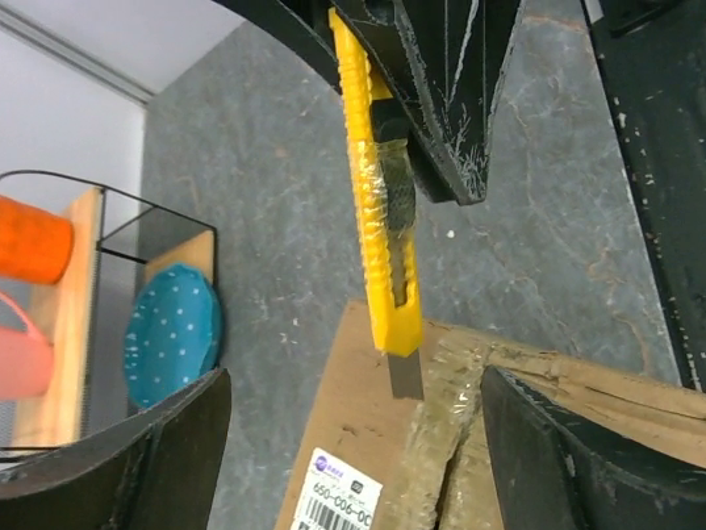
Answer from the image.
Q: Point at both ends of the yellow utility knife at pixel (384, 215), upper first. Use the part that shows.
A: (359, 5) and (406, 399)
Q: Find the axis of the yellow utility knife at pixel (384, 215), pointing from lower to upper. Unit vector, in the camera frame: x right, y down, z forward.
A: x=-0.13, y=-0.98, z=-0.15
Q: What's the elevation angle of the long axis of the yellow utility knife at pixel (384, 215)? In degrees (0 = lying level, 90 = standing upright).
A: 27°
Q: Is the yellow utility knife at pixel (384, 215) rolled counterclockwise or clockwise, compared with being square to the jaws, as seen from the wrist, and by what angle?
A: 9° CCW
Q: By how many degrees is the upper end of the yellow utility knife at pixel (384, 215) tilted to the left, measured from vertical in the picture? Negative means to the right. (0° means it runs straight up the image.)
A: 7
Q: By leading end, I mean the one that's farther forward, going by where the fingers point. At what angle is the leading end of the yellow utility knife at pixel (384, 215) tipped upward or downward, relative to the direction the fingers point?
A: 54° up
